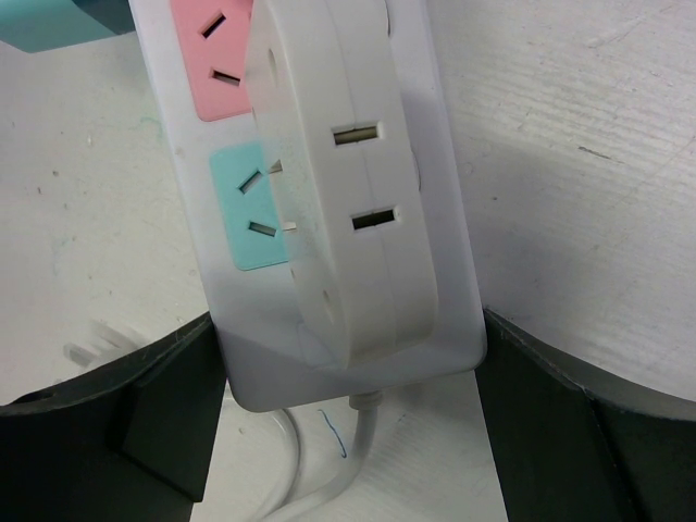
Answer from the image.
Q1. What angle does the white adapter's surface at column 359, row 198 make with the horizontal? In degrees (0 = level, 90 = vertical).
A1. 26 deg

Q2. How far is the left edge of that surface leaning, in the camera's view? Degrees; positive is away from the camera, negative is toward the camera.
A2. -6

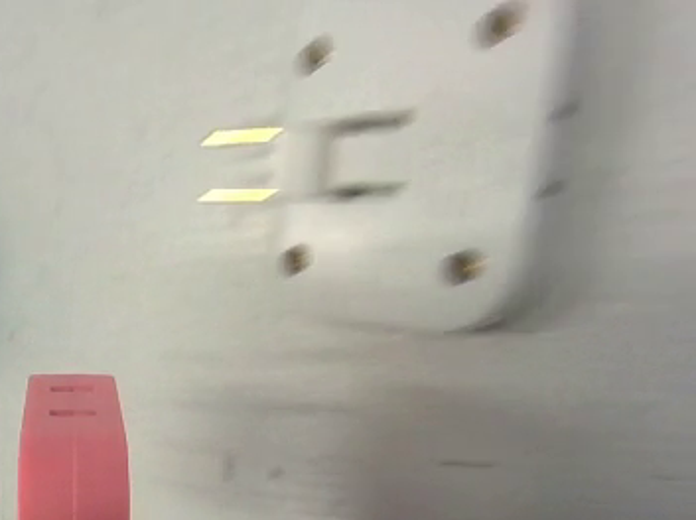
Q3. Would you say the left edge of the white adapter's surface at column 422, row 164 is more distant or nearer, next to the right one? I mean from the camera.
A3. More distant

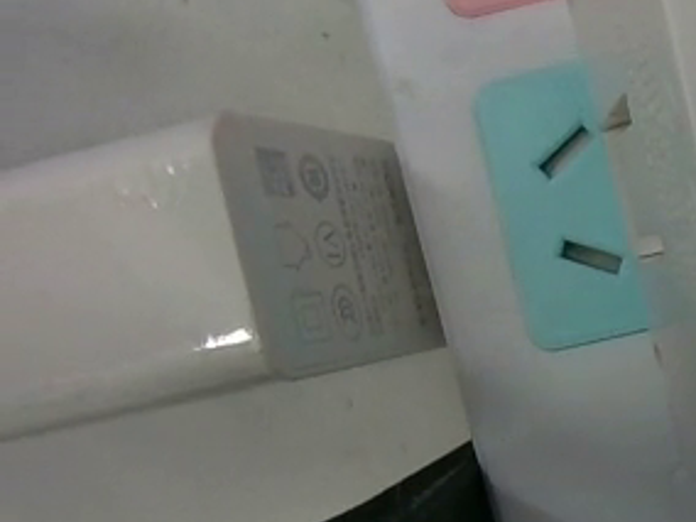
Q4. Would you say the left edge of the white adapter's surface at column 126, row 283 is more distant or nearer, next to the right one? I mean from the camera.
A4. More distant

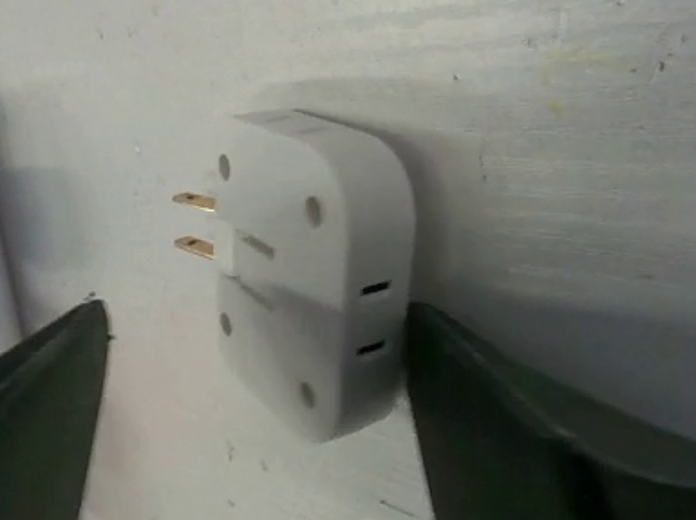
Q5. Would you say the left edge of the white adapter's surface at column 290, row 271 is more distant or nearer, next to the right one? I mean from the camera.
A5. More distant

